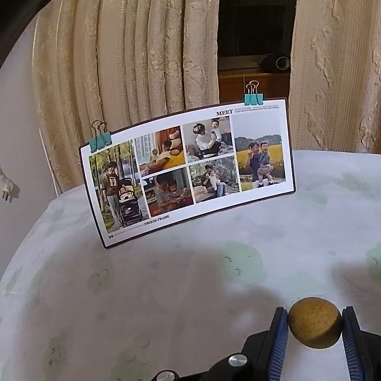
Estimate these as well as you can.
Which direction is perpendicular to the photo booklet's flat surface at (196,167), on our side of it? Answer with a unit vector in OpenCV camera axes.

x=0.03, y=0.14, z=-0.99

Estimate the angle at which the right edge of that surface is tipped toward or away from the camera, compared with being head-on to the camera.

3° away

